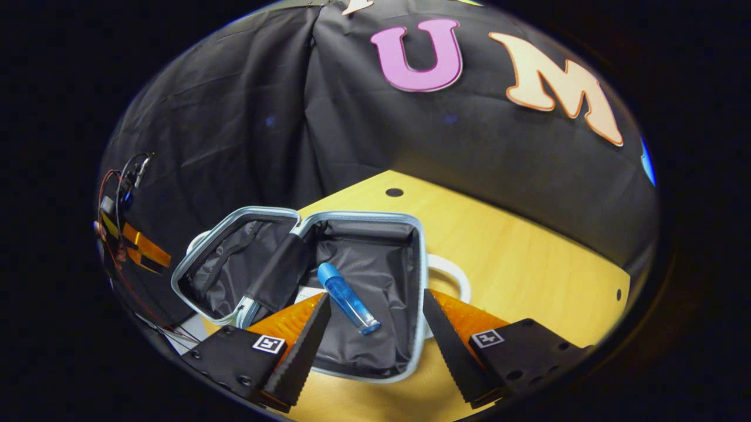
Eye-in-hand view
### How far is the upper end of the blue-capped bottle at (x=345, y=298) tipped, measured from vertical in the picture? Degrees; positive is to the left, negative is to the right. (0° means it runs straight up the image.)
38

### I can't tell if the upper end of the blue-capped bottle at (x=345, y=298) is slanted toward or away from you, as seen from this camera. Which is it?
away

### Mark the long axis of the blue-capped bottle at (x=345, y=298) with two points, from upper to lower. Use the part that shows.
(x=321, y=264) and (x=372, y=331)

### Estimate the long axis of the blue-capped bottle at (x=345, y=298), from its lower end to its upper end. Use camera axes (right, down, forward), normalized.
[-0.59, -0.59, 0.55]

